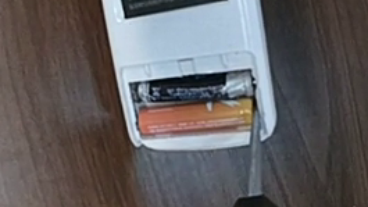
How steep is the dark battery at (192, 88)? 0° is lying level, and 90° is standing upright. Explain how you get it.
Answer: Ends: right (253, 83); left (132, 93)
Axis, left to right (right, down, forward): (0.96, -0.07, -0.29)
Up: (0.17, 0.06, -0.98)
Result: 26°
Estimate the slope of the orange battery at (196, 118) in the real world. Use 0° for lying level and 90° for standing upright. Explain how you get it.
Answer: Ends: right (253, 114); left (138, 121)
Axis, left to right (right, down, forward): (0.96, -0.07, -0.27)
Up: (0.17, 0.06, -0.98)
Result: 25°
